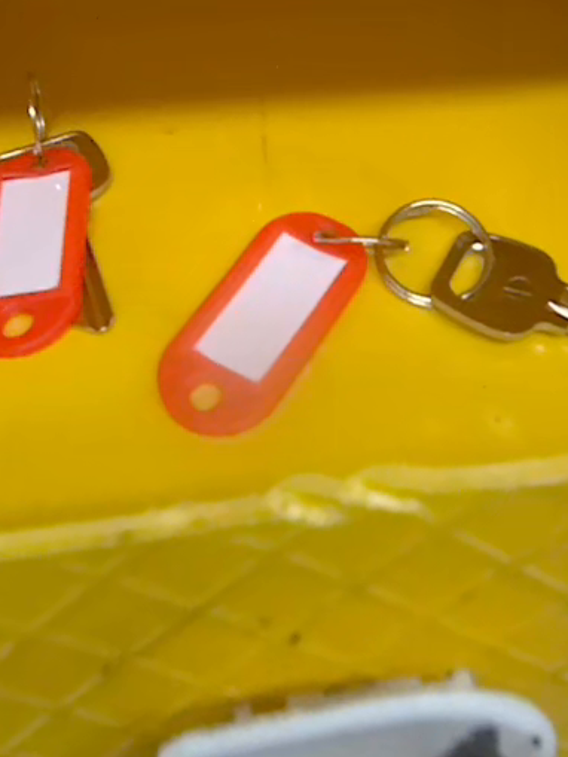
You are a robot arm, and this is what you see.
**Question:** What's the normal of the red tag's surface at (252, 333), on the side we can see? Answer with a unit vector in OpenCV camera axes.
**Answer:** x=0.00, y=-0.52, z=-0.86

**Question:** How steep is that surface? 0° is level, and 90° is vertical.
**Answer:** 9 deg.

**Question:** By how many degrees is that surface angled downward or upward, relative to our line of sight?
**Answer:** 33 deg up.

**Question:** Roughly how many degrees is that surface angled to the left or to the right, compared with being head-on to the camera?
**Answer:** 2 deg left.

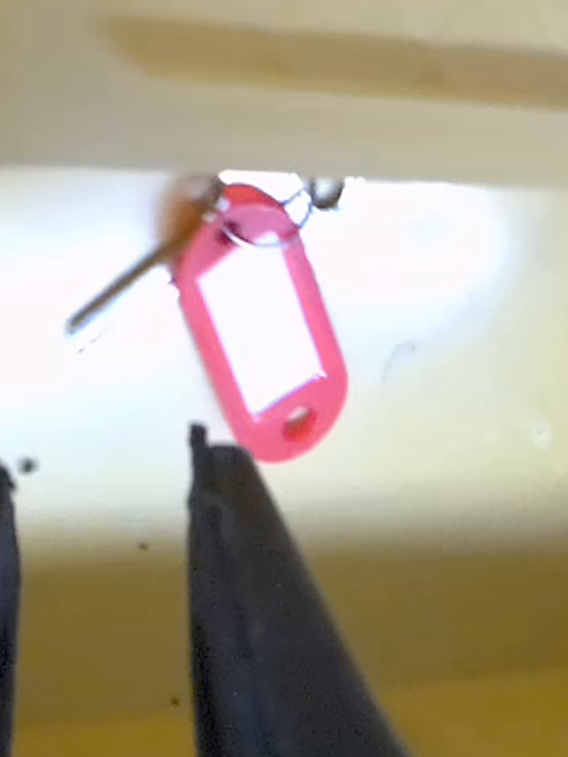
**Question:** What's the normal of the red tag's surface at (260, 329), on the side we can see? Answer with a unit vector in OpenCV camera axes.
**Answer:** x=0.36, y=0.54, z=-0.77

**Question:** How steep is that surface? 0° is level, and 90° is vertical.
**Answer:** 5 deg.

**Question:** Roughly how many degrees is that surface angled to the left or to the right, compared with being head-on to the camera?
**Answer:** 23 deg right.

